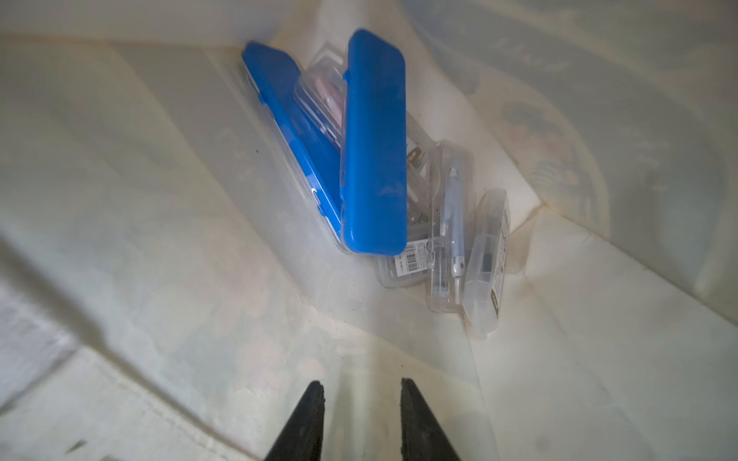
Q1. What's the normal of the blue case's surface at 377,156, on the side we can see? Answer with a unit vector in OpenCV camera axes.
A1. [0.43, -0.12, -0.90]

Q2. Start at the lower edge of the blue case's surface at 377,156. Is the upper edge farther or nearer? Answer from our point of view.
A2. Farther.

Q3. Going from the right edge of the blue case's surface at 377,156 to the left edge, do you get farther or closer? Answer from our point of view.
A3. Closer.

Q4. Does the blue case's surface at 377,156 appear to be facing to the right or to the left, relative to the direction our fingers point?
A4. To the right.

